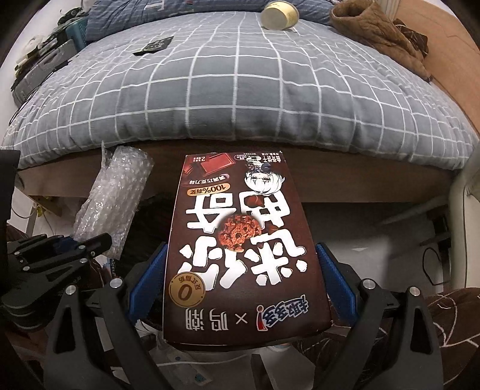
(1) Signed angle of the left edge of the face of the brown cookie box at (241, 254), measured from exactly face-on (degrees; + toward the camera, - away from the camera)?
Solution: 0
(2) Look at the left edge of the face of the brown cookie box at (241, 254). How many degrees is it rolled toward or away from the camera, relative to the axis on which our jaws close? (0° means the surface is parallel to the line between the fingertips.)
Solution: 1 deg toward the camera
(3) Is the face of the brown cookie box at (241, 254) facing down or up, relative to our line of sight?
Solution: up
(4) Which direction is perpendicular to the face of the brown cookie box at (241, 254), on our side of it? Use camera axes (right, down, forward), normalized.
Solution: [0.00, -0.67, -0.74]
